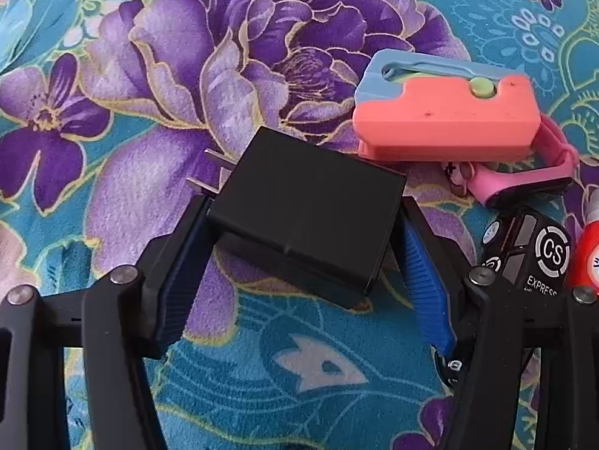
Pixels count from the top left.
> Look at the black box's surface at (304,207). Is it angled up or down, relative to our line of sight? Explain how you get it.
Normal (right, down, forward): (0.03, -0.41, -0.91)
Result: Up
